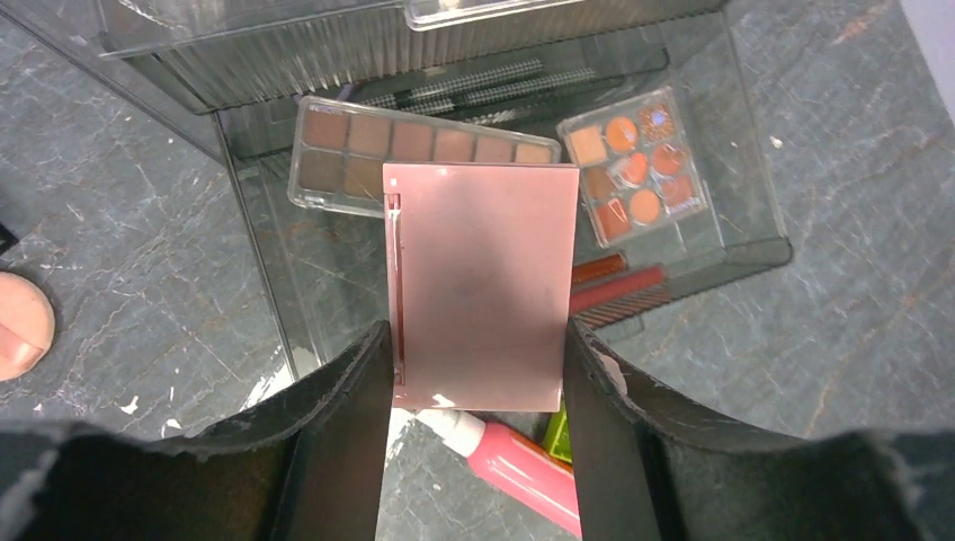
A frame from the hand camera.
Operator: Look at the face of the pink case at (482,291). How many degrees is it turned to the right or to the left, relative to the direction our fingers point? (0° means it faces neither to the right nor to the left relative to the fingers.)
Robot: 1 deg right
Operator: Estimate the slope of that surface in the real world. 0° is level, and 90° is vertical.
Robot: 21 deg
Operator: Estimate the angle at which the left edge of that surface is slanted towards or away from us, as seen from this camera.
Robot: 0 deg
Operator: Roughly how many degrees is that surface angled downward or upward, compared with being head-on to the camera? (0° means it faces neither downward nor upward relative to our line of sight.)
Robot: 19 deg down
